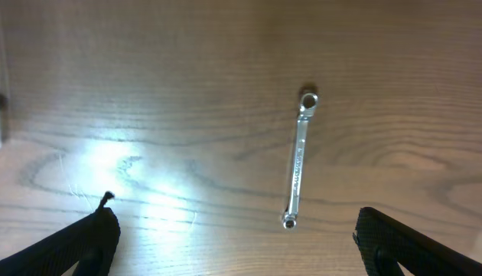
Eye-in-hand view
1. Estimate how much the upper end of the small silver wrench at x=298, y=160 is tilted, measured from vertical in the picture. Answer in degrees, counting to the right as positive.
7
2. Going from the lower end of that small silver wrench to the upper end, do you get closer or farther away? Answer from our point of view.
Closer.
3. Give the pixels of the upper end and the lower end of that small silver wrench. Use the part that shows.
x=306, y=92 and x=290, y=229
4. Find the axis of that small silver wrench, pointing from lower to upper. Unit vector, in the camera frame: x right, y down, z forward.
[0.05, -0.96, -0.27]
